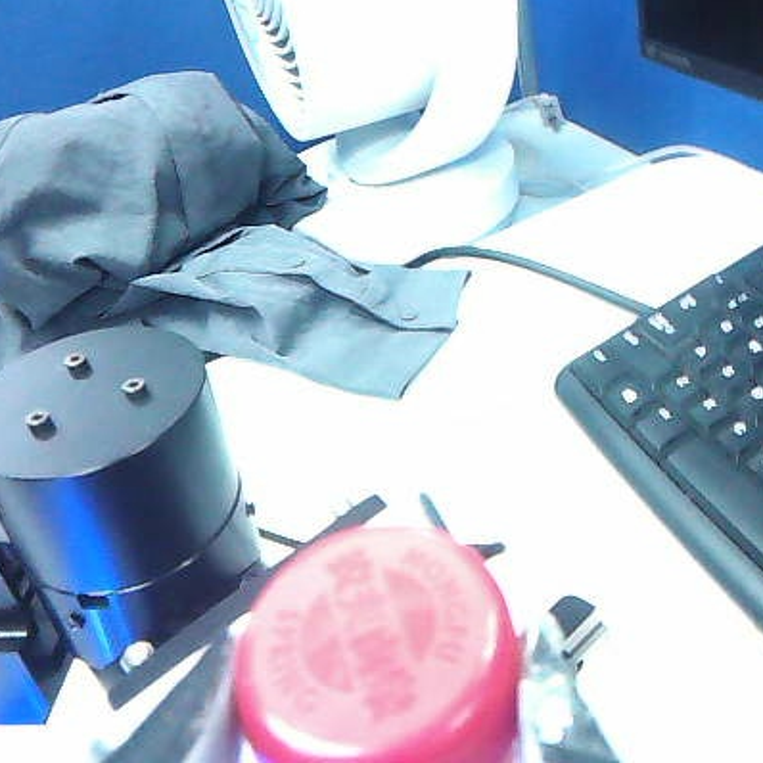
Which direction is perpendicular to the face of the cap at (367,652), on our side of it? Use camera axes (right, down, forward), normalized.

(-0.06, -0.77, -0.64)

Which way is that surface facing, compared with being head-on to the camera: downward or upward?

up

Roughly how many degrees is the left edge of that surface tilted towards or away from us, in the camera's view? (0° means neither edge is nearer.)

away by 5 degrees

